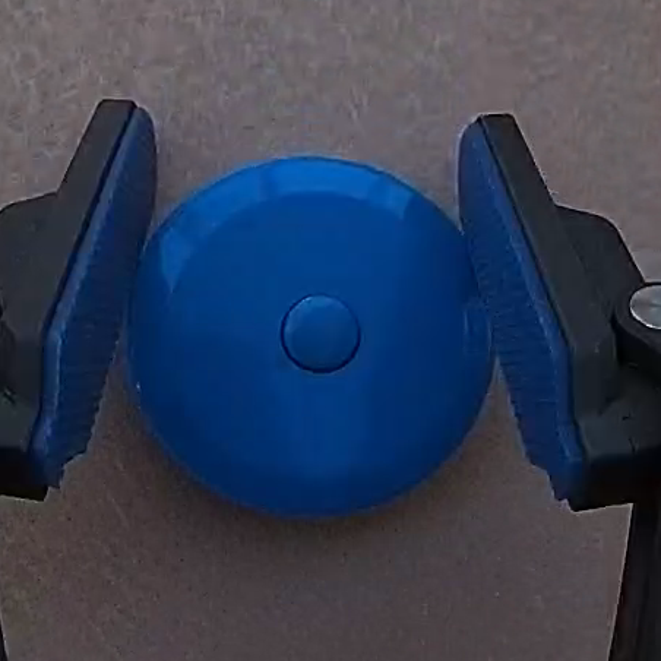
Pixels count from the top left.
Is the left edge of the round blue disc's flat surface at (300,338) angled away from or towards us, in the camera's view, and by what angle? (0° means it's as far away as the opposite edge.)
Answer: Towards by 8°
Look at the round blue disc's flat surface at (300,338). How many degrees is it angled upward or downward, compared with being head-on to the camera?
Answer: Down by 2°
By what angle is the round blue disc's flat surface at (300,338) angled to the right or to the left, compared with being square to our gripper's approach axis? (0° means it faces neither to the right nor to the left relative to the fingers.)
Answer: Right by 10°
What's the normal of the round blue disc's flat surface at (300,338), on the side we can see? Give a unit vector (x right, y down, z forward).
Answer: (0.18, 0.02, -0.98)
